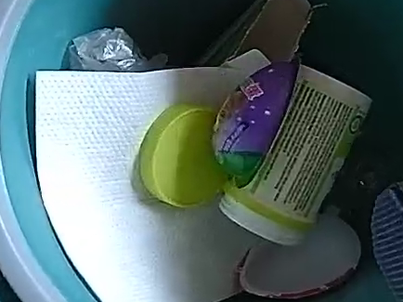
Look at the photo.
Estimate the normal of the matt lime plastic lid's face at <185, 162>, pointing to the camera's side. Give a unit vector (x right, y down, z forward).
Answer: x=0.52, y=0.24, z=-0.82
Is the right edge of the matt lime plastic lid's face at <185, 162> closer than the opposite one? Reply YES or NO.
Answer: NO
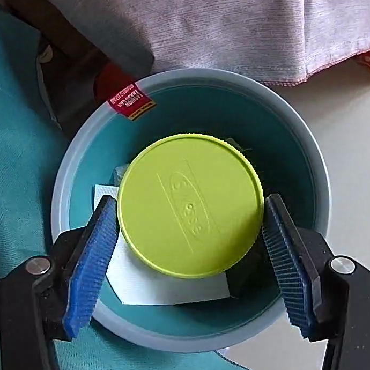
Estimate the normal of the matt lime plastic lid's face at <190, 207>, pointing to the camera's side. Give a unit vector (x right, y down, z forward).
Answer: x=-0.03, y=-0.03, z=-1.00
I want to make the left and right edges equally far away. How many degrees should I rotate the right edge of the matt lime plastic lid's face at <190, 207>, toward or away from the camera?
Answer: turn it 1 deg away from the camera
